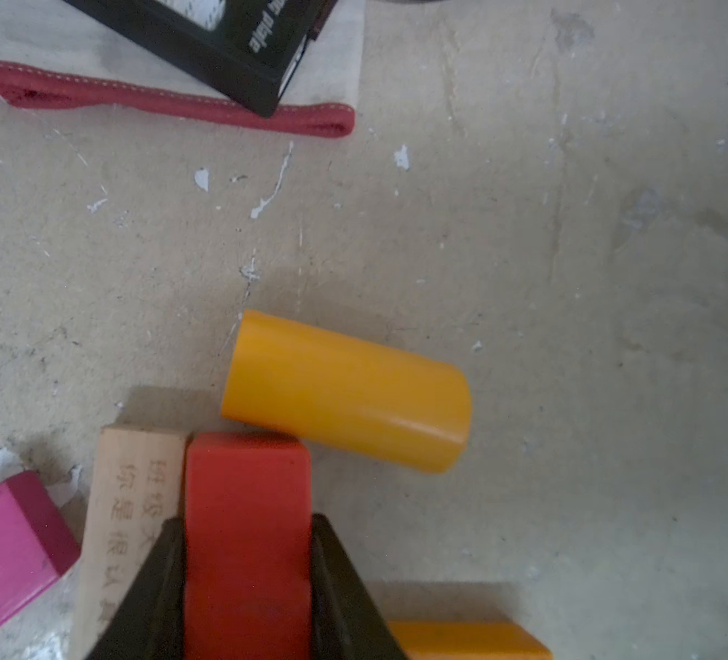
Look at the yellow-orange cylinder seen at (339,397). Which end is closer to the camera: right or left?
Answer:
left
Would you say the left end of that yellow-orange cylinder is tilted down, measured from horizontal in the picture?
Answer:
no
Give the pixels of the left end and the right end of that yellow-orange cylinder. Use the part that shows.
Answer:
(230,363) and (468,437)
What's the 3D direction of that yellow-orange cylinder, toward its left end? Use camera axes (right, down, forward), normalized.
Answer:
x=-0.93, y=-0.27, z=-0.26
